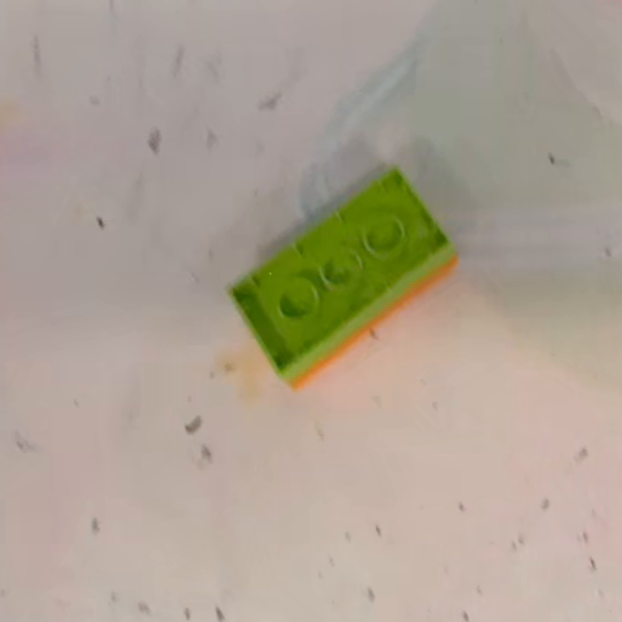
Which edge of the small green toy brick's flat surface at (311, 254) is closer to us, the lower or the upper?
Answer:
Lower
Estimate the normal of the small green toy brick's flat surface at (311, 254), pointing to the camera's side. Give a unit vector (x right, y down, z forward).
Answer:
x=-0.18, y=-0.20, z=-0.96
